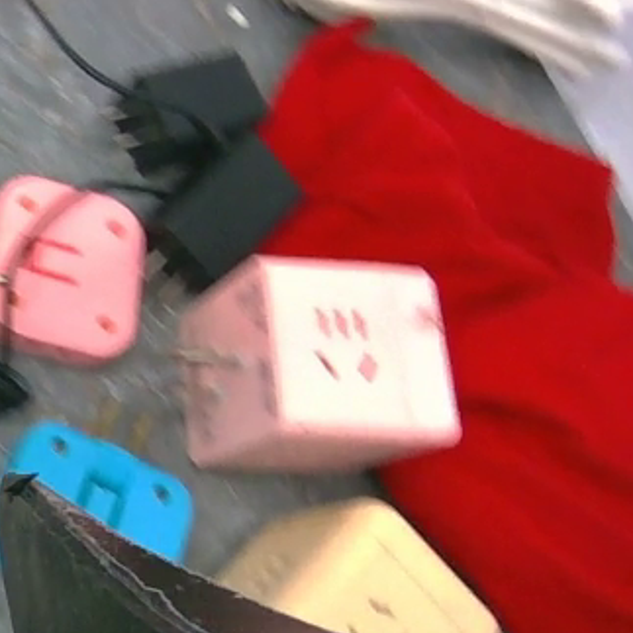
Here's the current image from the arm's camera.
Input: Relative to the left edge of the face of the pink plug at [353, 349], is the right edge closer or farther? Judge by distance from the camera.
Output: farther
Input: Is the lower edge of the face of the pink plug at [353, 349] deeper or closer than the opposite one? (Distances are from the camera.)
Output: closer
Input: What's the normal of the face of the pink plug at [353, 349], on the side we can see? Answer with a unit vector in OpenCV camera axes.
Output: x=0.53, y=-0.36, z=-0.77
